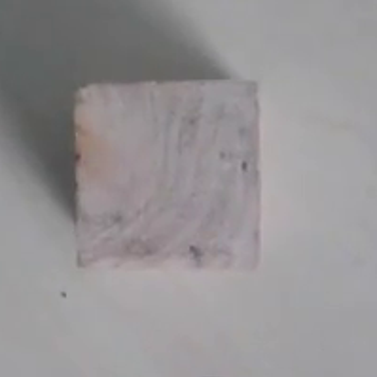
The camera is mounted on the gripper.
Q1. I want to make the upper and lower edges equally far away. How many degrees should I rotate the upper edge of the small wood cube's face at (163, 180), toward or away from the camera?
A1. Turn it toward the camera by 1°

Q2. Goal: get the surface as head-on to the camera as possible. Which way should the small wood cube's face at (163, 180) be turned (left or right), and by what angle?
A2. Turn it right by 3°

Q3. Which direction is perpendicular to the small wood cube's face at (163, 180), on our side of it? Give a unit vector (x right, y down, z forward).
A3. x=-0.03, y=0.00, z=-1.00

